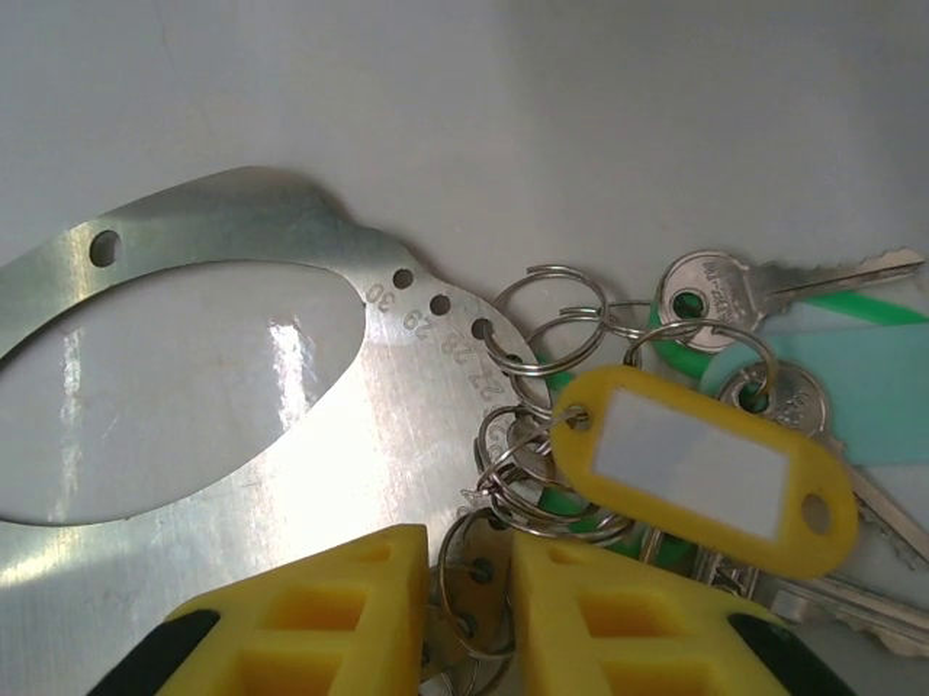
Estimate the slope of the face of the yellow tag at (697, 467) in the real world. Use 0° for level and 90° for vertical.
9 degrees
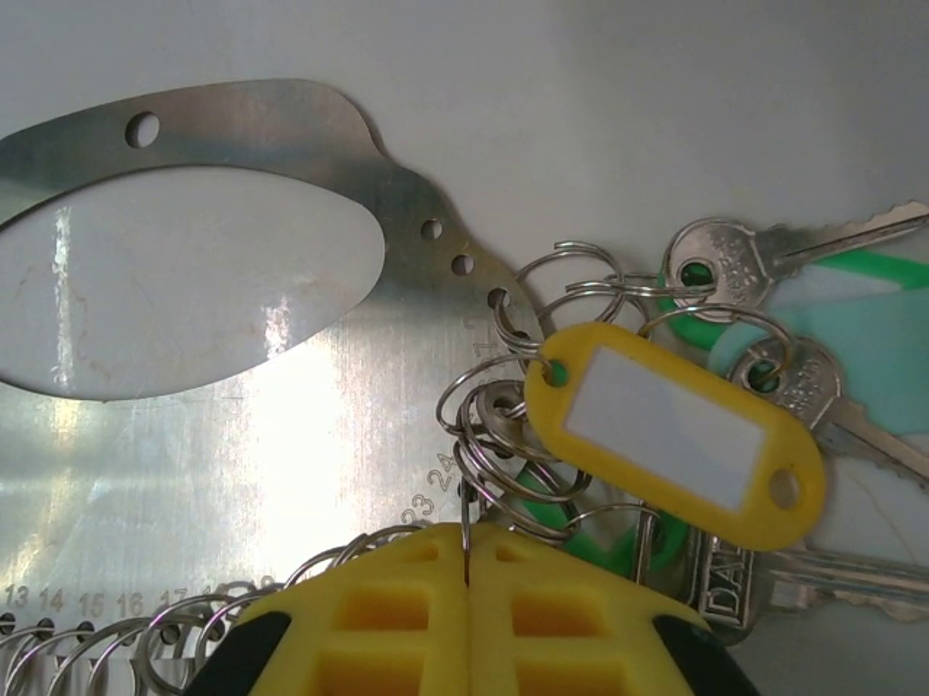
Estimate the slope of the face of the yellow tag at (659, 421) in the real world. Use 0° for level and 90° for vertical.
11 degrees
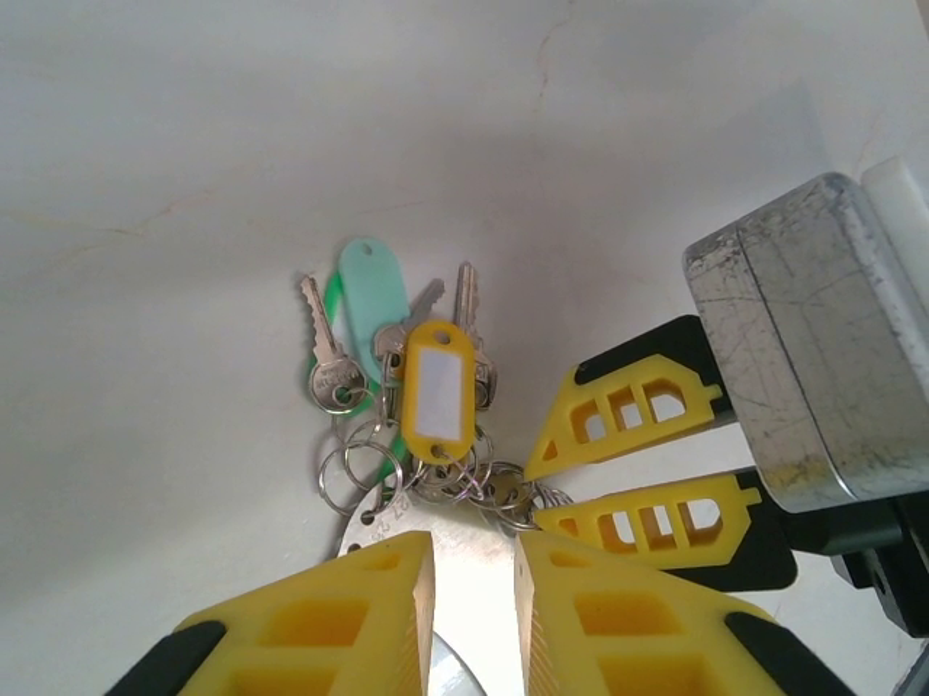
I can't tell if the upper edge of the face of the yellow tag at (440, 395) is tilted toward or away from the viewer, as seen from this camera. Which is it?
away
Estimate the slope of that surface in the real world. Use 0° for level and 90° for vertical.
16 degrees
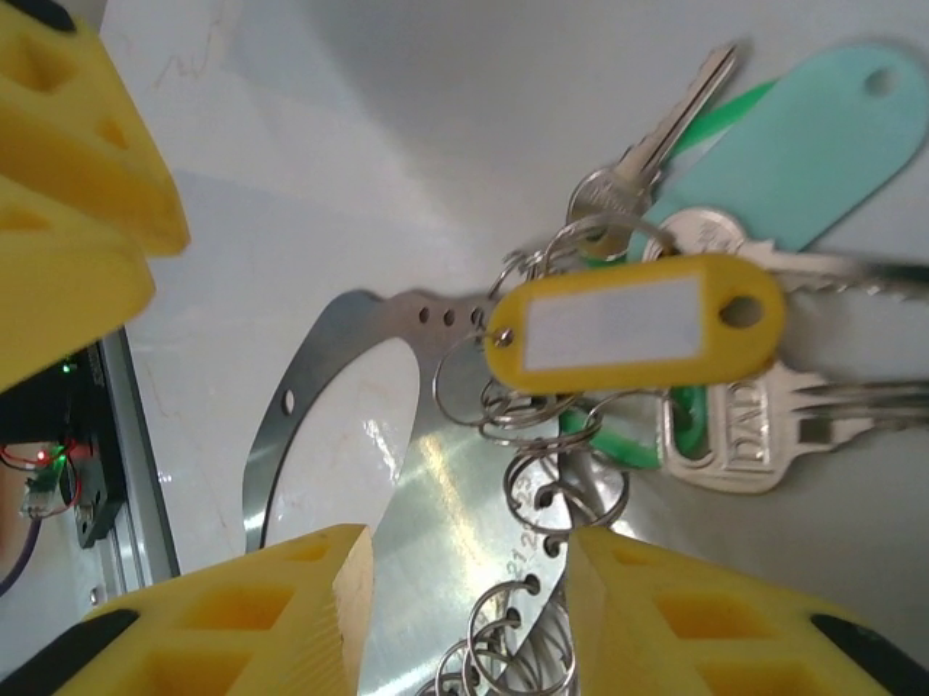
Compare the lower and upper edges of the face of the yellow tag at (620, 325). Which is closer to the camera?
lower
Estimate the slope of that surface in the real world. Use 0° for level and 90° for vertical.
20 degrees
